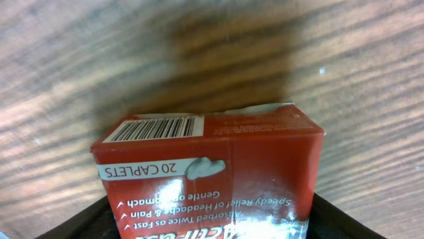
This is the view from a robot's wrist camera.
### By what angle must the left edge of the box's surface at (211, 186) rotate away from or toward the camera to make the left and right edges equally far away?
Turn it 3 deg away from the camera

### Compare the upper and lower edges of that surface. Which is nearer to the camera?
Upper

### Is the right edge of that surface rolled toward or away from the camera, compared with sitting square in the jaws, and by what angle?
2 deg away

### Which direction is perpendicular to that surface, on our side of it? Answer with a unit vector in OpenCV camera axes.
x=0.04, y=0.32, z=-0.95

